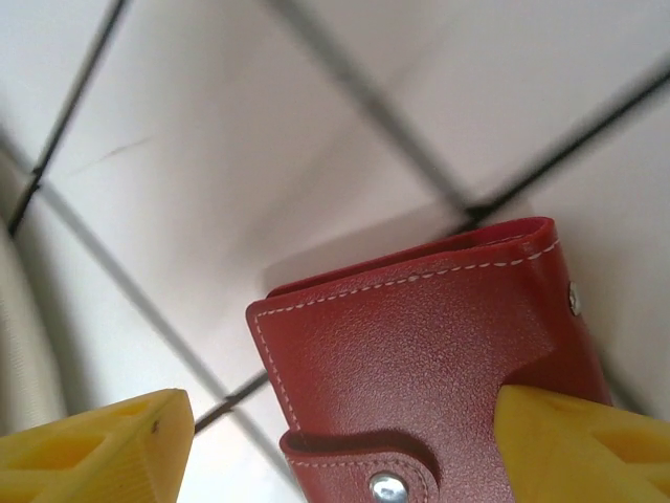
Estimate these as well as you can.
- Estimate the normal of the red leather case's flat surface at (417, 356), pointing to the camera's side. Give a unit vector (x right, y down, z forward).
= x=-0.33, y=0.29, z=-0.90
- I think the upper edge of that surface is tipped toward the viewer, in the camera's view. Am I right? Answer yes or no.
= Yes
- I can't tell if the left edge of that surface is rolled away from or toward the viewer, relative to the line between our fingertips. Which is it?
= Away
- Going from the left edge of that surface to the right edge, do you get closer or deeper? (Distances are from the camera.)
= Closer
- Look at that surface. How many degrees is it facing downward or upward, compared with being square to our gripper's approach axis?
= 8° up
